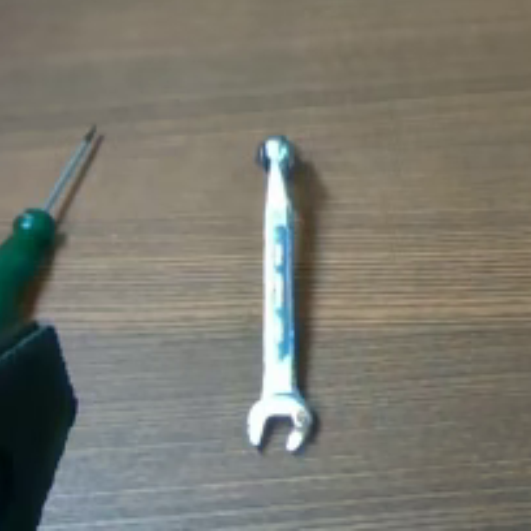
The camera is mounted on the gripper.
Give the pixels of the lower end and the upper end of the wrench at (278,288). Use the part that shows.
(279,453) and (278,136)

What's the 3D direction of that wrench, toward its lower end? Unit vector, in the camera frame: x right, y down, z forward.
(0.01, 0.83, -0.56)

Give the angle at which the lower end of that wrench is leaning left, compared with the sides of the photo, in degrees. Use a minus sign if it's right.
0

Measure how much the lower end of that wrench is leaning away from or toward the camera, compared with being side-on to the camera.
toward the camera by 34°

